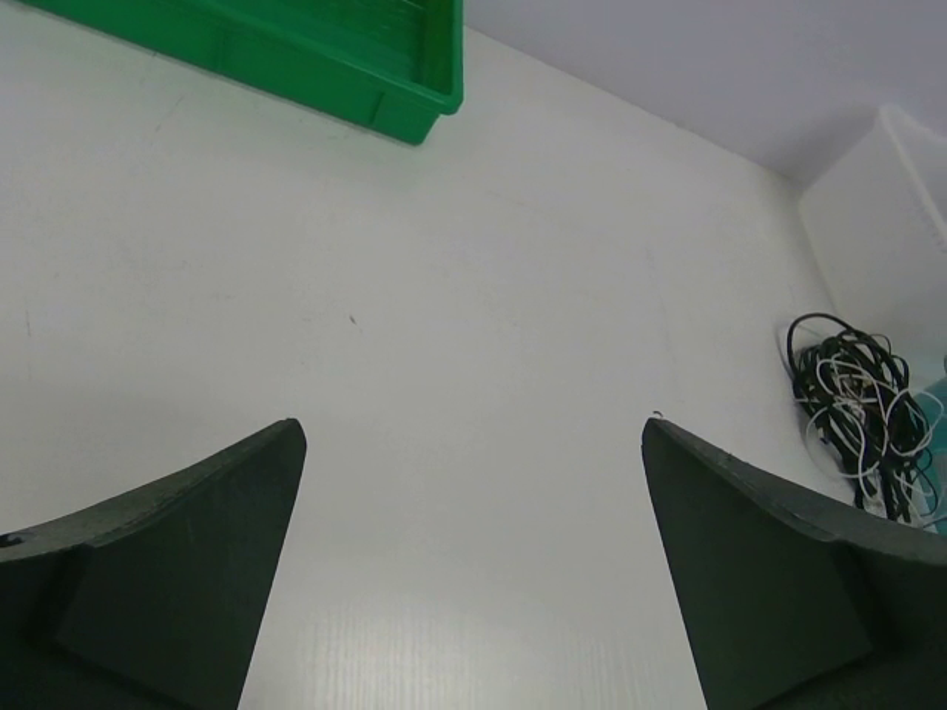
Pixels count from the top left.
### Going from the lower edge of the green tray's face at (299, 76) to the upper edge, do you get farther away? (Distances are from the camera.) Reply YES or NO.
NO

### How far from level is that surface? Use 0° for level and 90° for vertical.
83 deg.

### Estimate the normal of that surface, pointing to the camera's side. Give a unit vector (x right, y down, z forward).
x=-0.06, y=0.90, z=-0.42

